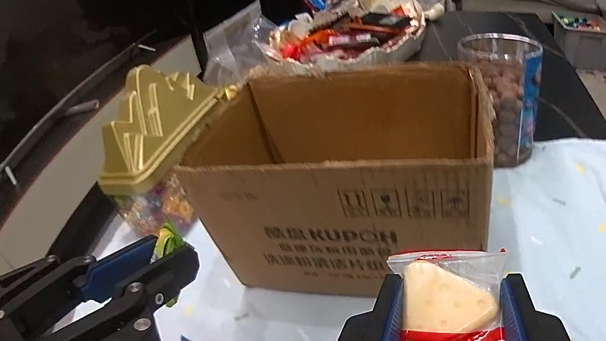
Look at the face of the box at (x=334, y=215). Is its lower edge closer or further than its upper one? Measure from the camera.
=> further
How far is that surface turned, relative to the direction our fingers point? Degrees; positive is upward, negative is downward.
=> -27
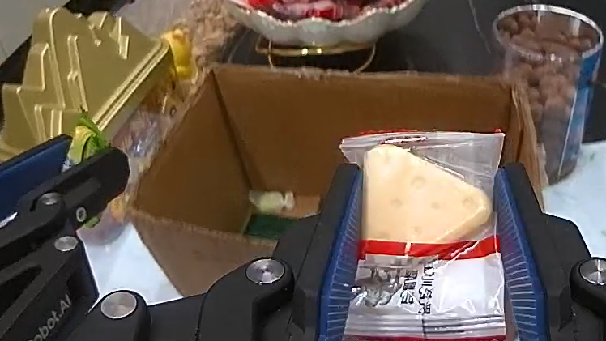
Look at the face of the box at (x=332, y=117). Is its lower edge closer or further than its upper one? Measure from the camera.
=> further
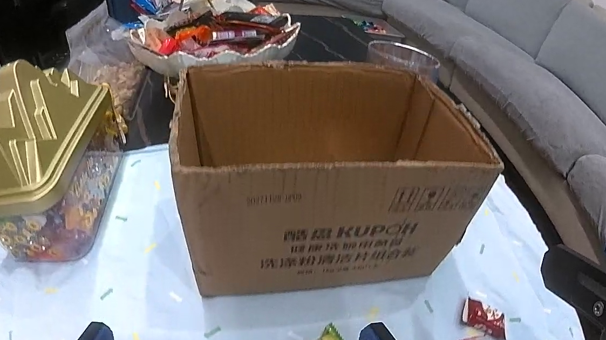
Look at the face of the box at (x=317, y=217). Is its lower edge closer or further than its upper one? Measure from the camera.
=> further
